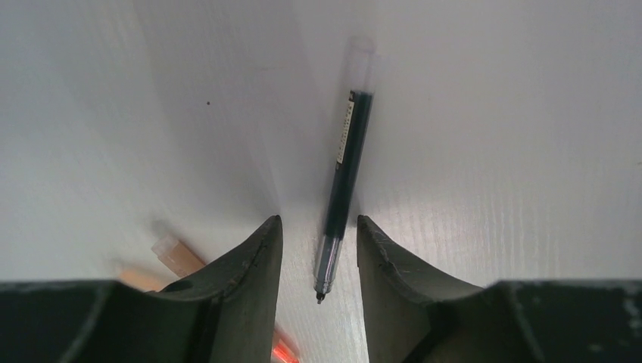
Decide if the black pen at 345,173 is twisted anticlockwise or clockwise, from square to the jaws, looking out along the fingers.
clockwise

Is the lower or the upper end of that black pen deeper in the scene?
lower

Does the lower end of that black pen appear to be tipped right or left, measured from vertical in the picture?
left

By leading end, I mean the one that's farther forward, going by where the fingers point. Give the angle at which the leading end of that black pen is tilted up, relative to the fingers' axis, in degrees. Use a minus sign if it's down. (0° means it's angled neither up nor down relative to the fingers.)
62

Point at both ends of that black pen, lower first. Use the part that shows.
319,303 and 371,39

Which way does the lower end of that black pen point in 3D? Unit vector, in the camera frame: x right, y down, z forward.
x=-0.16, y=0.91, z=0.37

